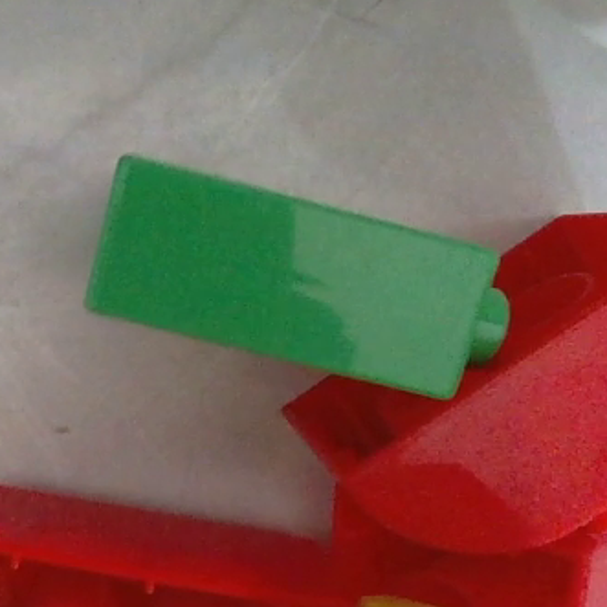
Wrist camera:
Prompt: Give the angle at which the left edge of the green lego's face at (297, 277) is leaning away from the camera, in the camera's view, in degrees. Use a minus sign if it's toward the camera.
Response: -12

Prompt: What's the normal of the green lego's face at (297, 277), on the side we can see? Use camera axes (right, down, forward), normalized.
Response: x=0.22, y=0.08, z=-0.97

